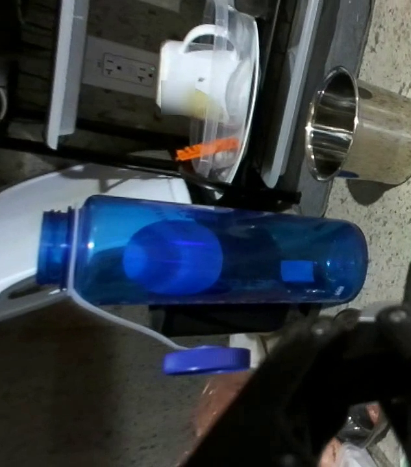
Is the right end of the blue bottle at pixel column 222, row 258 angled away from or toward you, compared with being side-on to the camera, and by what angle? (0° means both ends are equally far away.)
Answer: away from me by 11°
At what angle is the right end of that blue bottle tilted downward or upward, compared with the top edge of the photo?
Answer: downward by 3°
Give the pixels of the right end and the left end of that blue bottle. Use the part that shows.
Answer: column 367, row 265 and column 38, row 249
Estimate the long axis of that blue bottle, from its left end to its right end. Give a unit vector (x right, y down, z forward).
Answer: [0.99, 0.08, 0.14]
